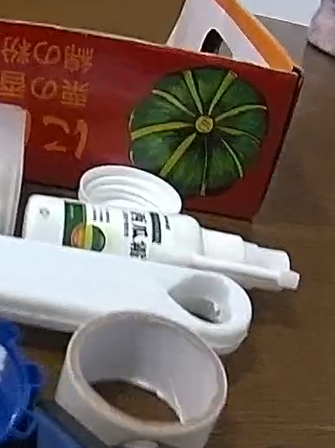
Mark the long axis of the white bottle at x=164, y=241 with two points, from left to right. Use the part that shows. x=25, y=211 and x=300, y=273
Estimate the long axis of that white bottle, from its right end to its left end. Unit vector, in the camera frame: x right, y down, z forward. (-0.95, -0.20, -0.25)
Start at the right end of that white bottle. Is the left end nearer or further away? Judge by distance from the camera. Nearer.
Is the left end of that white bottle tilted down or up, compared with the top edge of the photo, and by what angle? Up by 13 degrees.
